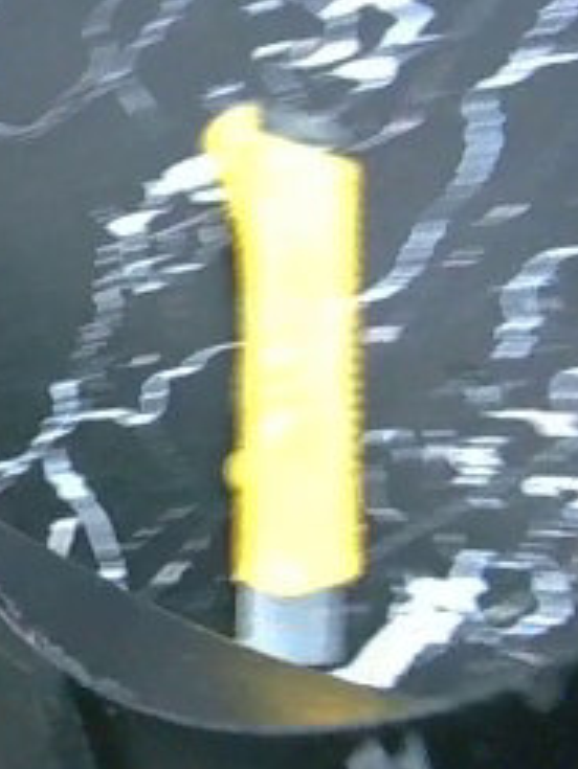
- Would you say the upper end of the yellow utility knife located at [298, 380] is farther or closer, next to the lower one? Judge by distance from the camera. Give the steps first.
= Ends: upper [306, 103]; lower [289, 662]
Axis, lower to upper (right, down, forward): [0.04, -0.91, 0.42]
Result: Farther.
